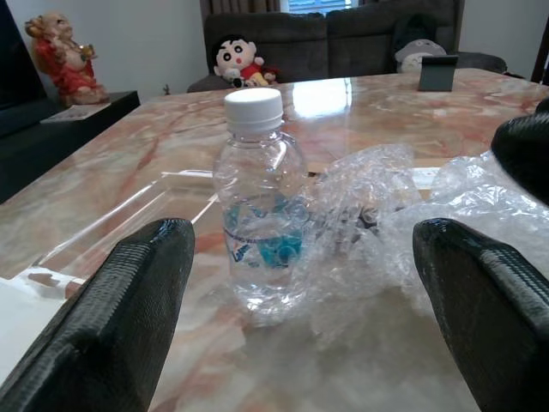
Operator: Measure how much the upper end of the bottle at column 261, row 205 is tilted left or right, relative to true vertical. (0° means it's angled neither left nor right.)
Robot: right by 6 degrees
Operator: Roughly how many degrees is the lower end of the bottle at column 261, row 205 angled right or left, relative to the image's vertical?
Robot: right by 1 degree
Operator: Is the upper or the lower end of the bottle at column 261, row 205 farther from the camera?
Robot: lower
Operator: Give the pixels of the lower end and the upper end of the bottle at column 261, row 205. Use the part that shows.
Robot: column 263, row 324 and column 259, row 87
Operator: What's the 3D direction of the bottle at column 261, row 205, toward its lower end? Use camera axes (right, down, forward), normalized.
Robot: (0.00, 0.94, 0.35)
